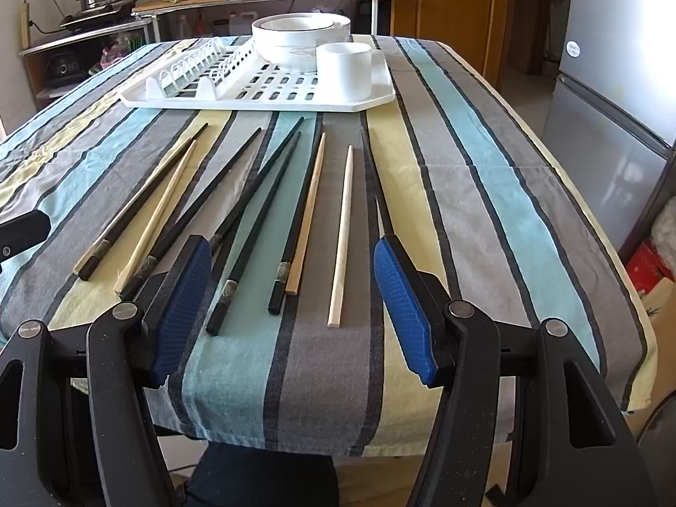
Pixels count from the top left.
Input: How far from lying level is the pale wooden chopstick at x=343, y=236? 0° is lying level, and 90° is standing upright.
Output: 1°
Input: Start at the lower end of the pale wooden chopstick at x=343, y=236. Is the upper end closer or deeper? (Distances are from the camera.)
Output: deeper
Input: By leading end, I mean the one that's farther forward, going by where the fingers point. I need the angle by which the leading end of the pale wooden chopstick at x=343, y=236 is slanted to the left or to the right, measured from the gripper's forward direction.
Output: 11° right
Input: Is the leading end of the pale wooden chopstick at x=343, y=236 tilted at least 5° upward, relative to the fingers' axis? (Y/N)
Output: Y
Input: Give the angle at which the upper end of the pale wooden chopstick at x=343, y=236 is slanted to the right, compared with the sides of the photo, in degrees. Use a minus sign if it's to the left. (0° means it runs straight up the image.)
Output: 5
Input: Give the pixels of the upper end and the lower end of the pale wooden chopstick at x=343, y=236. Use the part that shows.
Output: x=350, y=145 and x=333, y=326
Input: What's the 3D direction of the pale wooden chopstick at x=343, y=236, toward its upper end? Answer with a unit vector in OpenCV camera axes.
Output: (0.08, -0.75, 0.66)
